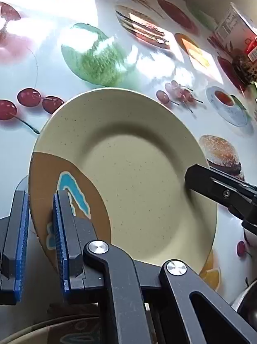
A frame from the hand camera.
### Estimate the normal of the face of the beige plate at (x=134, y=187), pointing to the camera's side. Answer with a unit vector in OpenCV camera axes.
(0.57, -0.24, -0.79)

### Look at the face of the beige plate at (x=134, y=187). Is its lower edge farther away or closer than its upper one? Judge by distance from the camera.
Closer.

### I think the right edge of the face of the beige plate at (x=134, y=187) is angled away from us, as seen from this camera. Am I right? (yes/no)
Yes.

